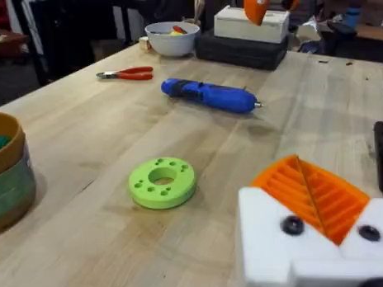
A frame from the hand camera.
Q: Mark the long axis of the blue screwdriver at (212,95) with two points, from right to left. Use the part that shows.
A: (261,107) and (161,84)
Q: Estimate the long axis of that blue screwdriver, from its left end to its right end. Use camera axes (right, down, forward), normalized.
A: [0.84, 0.26, -0.47]
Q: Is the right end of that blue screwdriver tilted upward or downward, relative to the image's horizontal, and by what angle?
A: Down by 13 degrees
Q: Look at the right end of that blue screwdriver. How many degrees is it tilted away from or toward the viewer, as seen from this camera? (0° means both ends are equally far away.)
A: Toward by 27 degrees
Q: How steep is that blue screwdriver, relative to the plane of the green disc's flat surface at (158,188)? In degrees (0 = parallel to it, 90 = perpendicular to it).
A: 1 degree
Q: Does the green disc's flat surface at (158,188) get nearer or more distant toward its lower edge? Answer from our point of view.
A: Nearer
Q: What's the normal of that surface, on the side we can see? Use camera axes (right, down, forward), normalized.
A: [-0.04, -0.82, -0.58]
